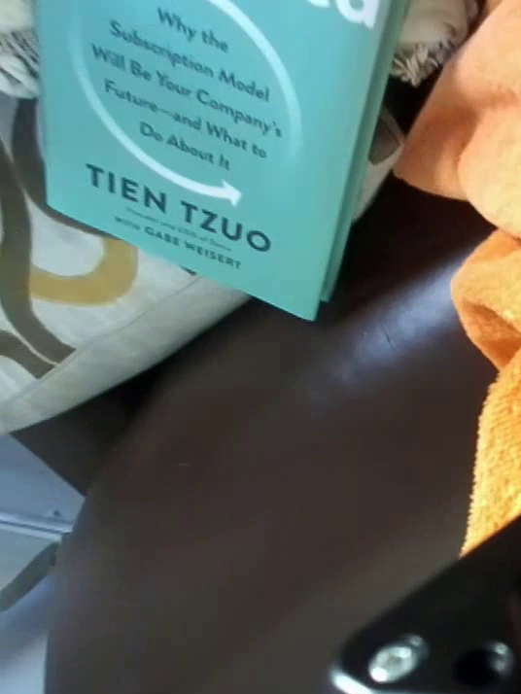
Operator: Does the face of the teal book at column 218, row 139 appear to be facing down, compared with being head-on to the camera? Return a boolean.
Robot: true
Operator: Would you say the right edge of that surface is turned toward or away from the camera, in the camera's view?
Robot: toward the camera
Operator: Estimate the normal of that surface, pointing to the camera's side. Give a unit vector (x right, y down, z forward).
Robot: x=-0.48, y=0.61, z=-0.63
